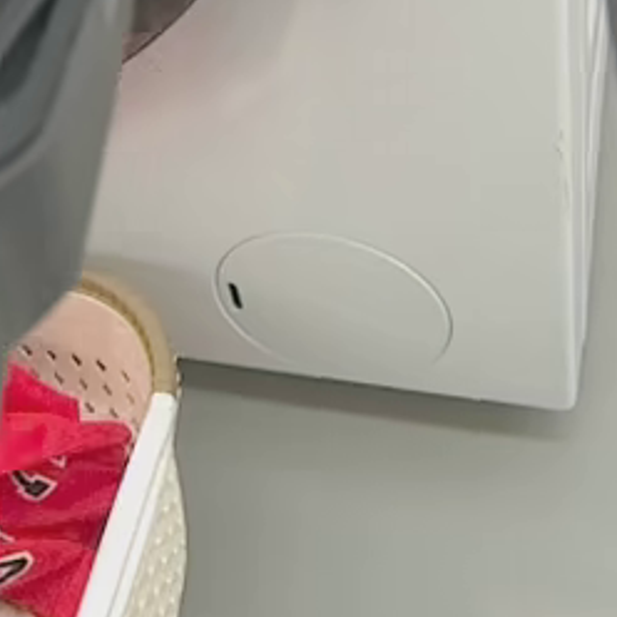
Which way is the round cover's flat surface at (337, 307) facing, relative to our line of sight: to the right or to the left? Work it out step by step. Normal (right, down, forward): x=-0.21, y=0.80, z=-0.57
Result: To the left
